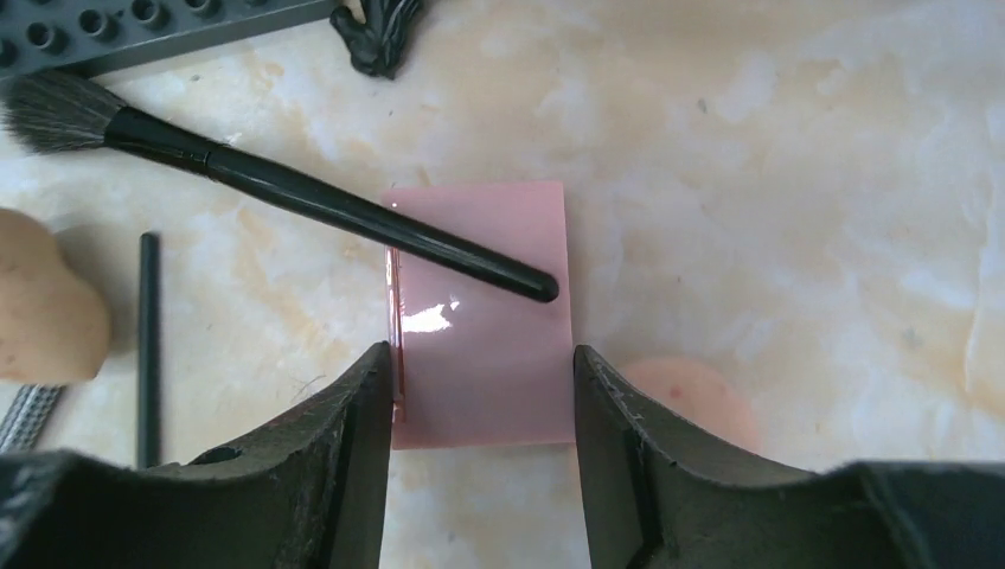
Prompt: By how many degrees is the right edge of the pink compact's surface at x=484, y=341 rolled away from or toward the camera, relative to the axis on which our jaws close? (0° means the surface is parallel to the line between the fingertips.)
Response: Away from the camera by 1°.

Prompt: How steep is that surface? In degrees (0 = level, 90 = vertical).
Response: 3°.

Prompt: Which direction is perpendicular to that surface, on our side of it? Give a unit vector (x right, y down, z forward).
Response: (0.02, -0.06, -1.00)

